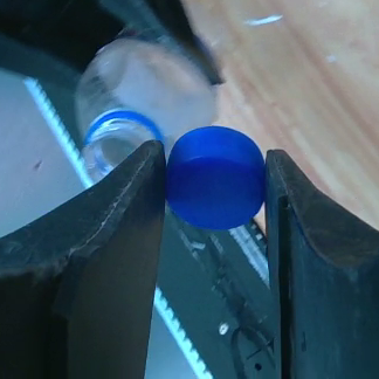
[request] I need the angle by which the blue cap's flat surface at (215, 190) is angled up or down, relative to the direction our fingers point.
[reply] 27° up
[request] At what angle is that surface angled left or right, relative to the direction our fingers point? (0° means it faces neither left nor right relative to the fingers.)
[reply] 5° left
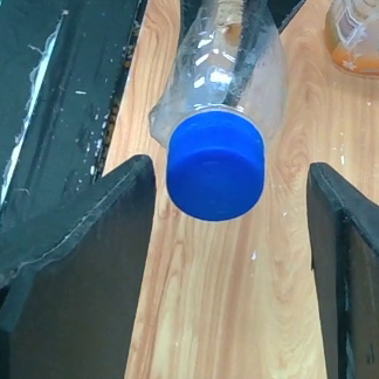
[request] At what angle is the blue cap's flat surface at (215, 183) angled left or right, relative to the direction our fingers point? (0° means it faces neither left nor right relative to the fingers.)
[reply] 2° right
